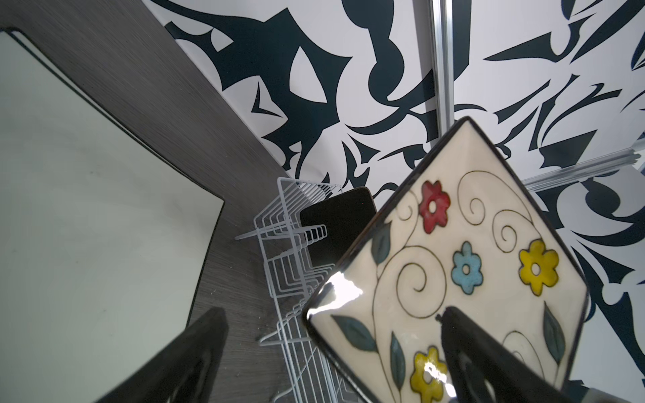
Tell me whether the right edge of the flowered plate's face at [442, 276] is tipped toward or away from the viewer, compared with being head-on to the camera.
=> away from the viewer
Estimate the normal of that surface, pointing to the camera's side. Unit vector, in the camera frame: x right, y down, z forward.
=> (0.33, -0.18, -0.93)
